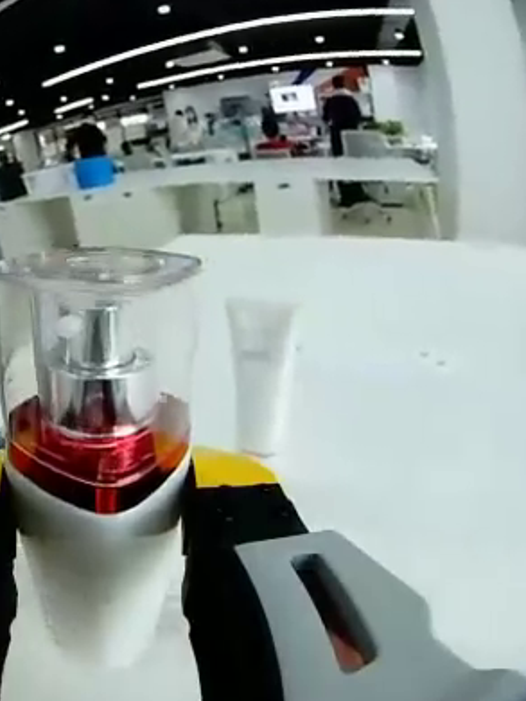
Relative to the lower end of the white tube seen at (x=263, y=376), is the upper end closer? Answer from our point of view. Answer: Yep.
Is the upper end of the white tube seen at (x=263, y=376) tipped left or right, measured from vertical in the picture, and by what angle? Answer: 2 degrees right.
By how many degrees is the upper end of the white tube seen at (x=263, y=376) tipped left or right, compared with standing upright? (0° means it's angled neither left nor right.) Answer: 0 degrees.
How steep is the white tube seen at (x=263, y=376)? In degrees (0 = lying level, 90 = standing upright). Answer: 84 degrees.
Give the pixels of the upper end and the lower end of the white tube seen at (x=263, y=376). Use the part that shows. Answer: (x=263, y=297) and (x=258, y=455)
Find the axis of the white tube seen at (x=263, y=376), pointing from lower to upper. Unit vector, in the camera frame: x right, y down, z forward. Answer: [0.00, -0.89, -0.45]
